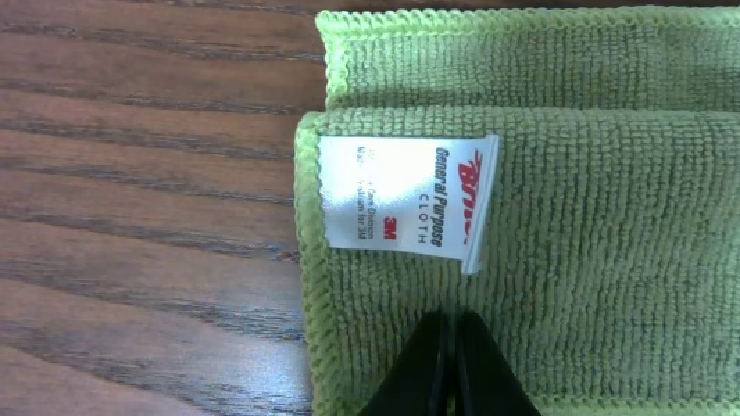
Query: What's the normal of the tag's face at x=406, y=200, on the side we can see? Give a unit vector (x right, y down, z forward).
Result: x=-0.26, y=0.26, z=-0.93
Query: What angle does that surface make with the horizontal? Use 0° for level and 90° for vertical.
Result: 15°
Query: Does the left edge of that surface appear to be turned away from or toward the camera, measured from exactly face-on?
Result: away
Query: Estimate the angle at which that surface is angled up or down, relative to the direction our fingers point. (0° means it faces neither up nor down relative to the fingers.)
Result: 14° up
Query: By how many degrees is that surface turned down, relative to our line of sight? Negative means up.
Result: 15
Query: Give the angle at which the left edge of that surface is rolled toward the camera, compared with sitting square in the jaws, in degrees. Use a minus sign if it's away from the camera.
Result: -5
